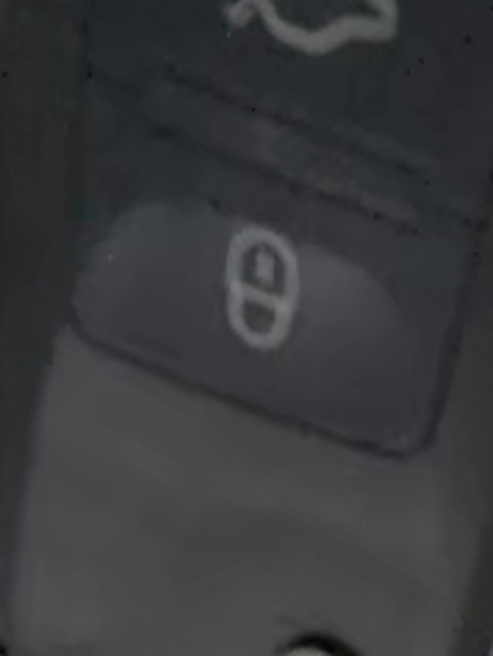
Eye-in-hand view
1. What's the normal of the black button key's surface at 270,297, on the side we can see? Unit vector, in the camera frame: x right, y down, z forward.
x=-0.34, y=0.06, z=-0.94
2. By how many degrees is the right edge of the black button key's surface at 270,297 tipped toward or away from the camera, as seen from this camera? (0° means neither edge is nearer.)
toward by 19 degrees
